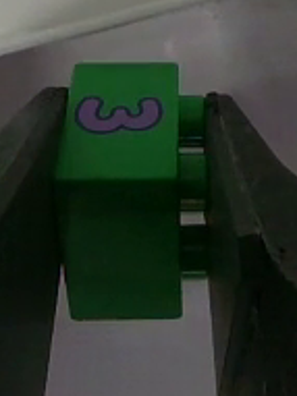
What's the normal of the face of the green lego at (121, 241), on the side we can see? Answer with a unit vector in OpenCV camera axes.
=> (-0.03, 0.64, -0.77)
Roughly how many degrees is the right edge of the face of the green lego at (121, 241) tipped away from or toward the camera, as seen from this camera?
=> Toward by 4°.
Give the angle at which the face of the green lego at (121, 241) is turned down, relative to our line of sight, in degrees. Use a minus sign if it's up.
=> 43
